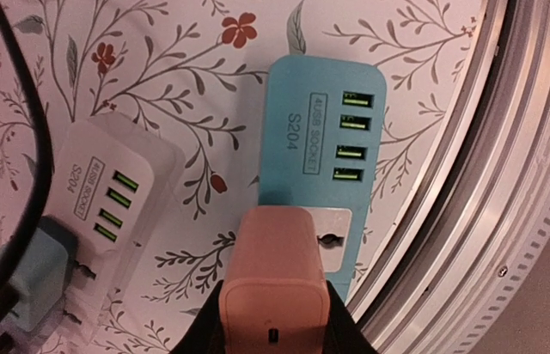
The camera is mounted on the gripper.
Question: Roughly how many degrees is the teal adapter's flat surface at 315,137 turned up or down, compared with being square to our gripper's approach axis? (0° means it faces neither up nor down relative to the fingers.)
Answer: up by 13 deg

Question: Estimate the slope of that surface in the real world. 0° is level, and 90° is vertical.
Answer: 1 deg

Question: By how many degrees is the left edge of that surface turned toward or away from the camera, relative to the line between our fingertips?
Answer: toward by 3 deg

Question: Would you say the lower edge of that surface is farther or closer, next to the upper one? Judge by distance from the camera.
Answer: farther

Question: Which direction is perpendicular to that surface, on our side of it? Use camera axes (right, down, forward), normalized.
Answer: [0.05, 0.31, -0.95]

